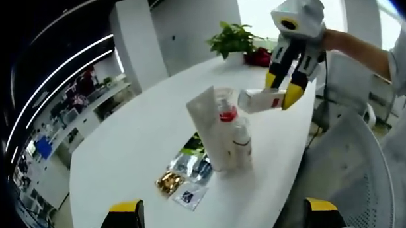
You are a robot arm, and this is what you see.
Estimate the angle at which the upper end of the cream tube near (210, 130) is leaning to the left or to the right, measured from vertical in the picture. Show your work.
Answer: Ends: upper (197, 90); lower (223, 170)
Result: 18° to the left
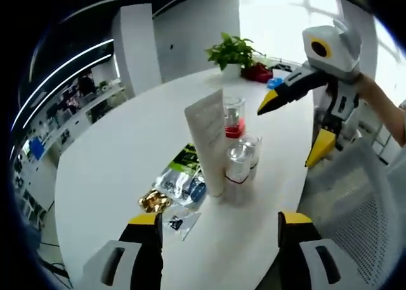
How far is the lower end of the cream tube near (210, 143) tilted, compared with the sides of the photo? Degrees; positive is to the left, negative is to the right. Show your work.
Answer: Ends: lower (216, 196); upper (203, 91)
Result: -7
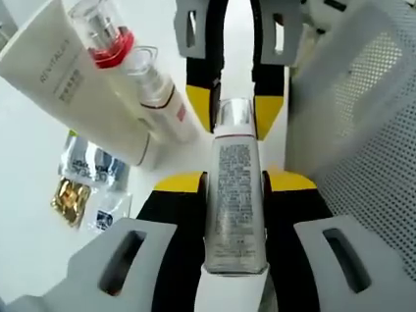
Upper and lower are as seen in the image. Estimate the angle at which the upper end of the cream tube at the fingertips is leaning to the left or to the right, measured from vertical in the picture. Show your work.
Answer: Ends: upper (237, 98); lower (233, 274)
Result: 1° to the right
